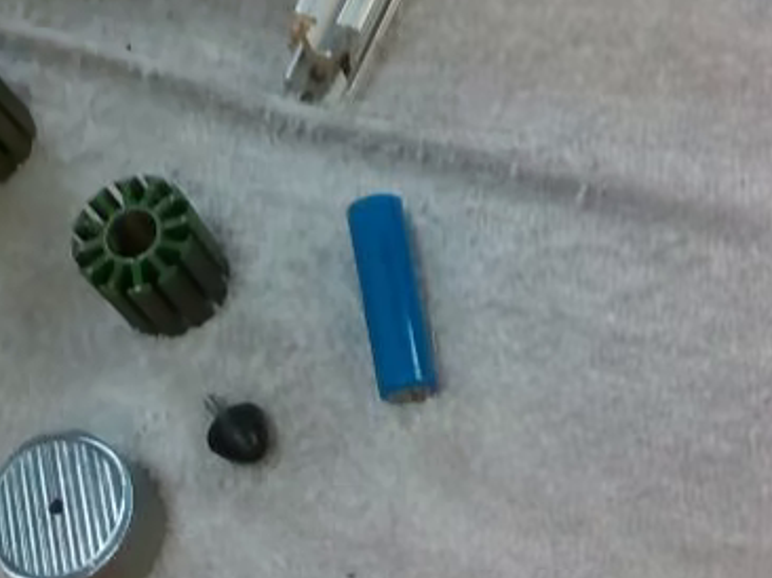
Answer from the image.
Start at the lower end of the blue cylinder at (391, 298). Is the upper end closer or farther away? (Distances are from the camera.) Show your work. Ends: upper (371, 196); lower (412, 401)
Axis, lower to upper (right, down, forward): x=-0.18, y=-0.90, z=0.40
Result: farther away
